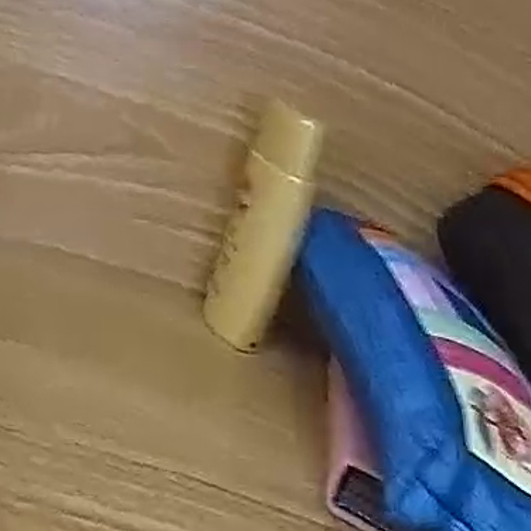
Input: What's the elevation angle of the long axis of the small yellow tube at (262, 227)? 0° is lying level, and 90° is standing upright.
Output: 88 deg
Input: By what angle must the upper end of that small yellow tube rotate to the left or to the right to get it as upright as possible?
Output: turn it 2 deg right
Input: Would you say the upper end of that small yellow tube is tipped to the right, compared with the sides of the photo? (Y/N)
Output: Y
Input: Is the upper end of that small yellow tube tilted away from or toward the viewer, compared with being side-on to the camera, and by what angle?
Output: 14 deg toward
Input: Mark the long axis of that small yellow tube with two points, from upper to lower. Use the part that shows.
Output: (291, 106) and (226, 347)
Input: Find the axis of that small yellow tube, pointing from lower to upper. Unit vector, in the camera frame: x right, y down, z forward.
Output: x=0.33, y=-0.90, z=-0.27
